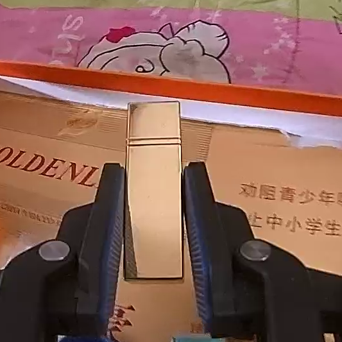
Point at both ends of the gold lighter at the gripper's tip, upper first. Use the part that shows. [157, 101] and [153, 280]
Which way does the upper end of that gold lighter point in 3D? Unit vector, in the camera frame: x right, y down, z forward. (0.01, -0.96, 0.29)
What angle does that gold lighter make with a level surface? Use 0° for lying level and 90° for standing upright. 8 degrees
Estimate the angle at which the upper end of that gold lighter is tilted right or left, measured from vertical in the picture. 1 degree right
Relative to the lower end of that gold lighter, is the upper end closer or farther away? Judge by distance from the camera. farther away
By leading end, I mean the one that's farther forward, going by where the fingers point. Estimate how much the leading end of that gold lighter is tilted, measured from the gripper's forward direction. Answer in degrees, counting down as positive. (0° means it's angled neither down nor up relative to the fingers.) -44
